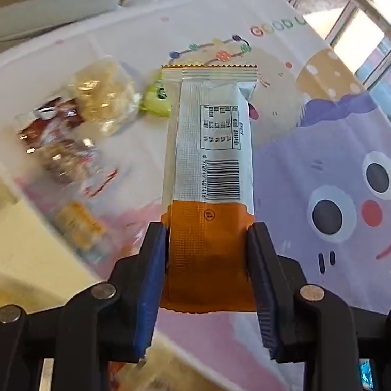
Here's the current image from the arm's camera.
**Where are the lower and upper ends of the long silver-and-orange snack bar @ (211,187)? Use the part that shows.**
(208,314) and (213,61)

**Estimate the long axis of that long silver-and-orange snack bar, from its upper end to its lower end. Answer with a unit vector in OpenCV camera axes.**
x=-0.04, y=0.91, z=-0.41

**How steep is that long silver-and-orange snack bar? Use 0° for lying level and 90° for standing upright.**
6°.

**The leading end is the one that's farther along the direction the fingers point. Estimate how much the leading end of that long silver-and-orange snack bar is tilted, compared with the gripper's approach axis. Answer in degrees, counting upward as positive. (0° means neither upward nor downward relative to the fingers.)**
43

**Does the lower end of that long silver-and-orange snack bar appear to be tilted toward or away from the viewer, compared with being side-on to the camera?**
Toward.

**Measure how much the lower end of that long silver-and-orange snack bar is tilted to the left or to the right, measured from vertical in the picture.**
Left by 1°.

